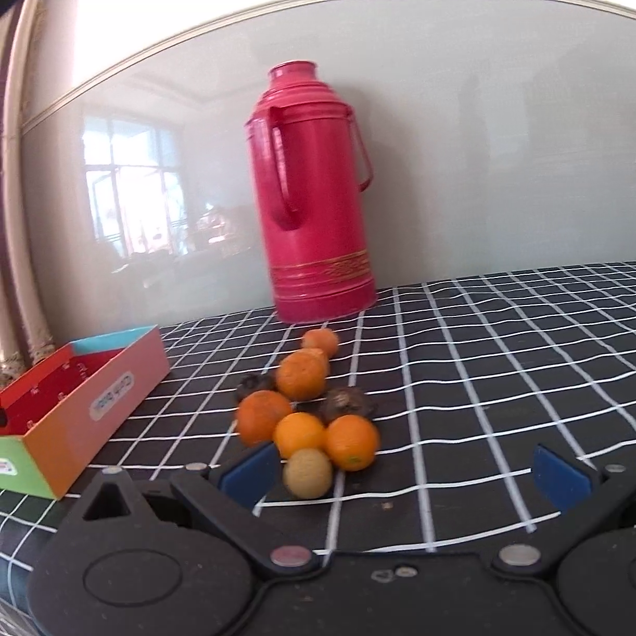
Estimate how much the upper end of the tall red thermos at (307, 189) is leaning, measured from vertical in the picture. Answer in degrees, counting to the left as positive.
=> 7
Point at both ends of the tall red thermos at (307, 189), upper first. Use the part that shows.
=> (294, 60) and (327, 321)
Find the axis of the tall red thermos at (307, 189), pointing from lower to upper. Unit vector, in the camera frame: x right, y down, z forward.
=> x=-0.17, y=-0.94, z=-0.30
